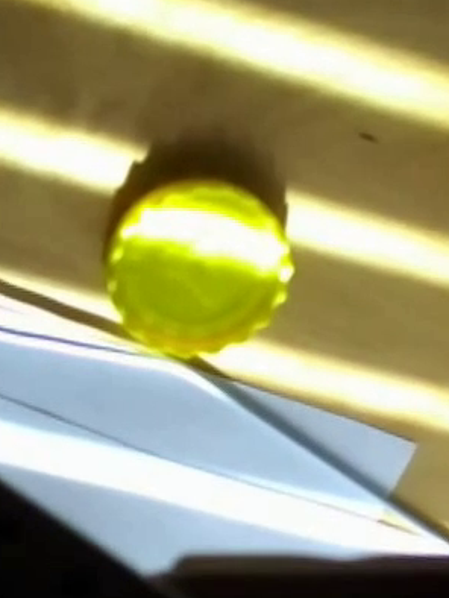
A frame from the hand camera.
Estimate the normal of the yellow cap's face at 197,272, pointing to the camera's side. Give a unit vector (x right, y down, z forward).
(0.16, 0.43, -0.89)

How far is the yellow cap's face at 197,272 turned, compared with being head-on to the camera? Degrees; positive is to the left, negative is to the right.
-8

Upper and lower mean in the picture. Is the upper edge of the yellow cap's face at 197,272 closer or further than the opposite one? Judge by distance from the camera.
closer

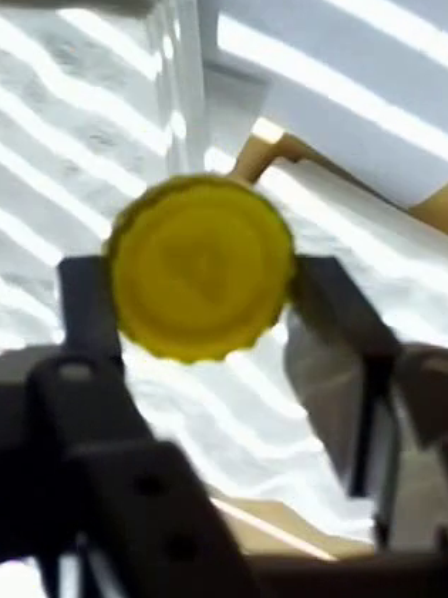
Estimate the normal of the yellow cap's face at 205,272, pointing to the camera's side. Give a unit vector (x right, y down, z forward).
(0.16, 0.27, -0.95)

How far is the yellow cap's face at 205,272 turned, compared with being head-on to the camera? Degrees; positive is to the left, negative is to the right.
-9

